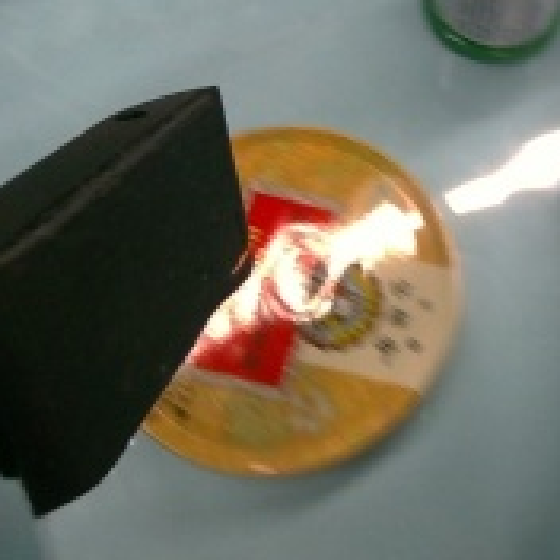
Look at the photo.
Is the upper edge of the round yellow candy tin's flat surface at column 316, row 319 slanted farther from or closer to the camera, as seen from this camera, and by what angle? Farther from the camera by 5°
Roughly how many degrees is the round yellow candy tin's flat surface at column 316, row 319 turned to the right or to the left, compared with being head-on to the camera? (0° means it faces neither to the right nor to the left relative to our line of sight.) To the left by 10°
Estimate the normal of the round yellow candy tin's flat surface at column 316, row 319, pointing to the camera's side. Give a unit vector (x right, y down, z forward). x=-0.22, y=-0.15, z=-0.96
